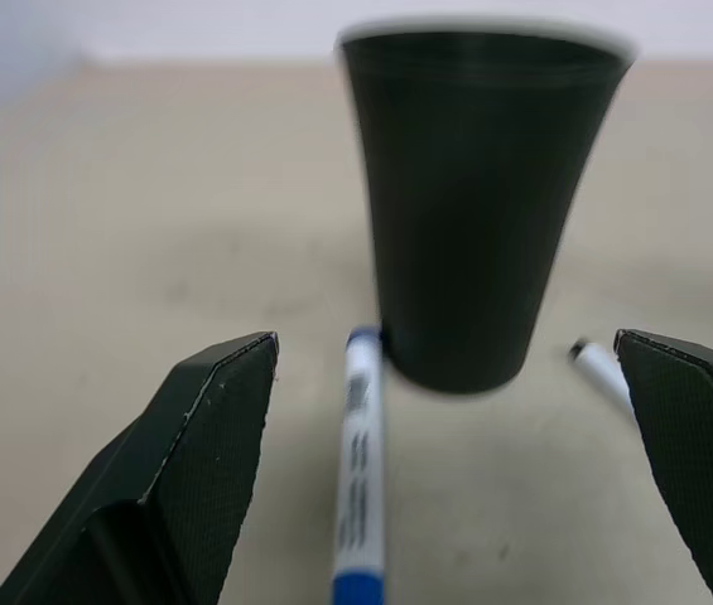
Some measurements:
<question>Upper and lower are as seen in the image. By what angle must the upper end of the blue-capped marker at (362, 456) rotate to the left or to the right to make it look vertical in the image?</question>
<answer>Turn it 2 deg left.</answer>
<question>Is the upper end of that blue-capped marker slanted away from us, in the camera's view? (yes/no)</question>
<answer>Yes.</answer>
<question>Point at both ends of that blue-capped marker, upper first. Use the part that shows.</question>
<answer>(366, 328) and (358, 604)</answer>
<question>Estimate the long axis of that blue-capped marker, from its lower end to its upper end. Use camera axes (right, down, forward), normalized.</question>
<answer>[0.04, -0.65, 0.76]</answer>
